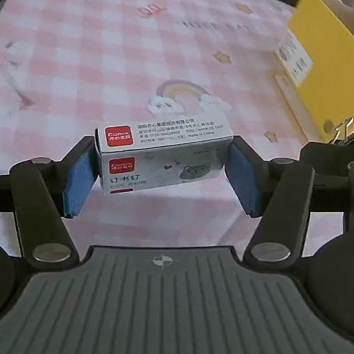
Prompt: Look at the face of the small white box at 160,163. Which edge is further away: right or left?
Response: Right

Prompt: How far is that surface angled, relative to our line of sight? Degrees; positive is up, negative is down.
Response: -48

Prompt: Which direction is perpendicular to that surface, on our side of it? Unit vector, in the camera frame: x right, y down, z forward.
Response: [0.25, 0.74, -0.62]

